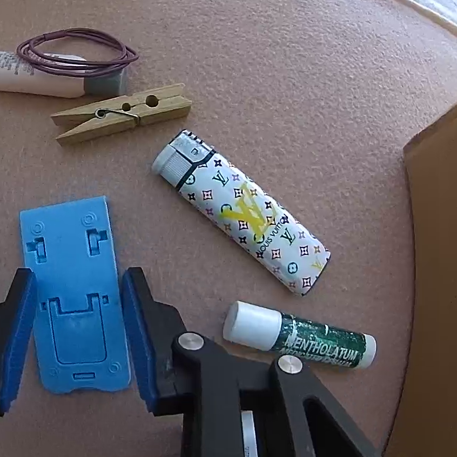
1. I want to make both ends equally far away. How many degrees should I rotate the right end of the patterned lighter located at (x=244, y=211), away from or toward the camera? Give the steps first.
Ends: right (x=318, y=280); left (x=164, y=146)
Axis, left to right (right, down, forward): (0.76, 0.65, 0.07)
Result: Turn it 4° toward the camera.
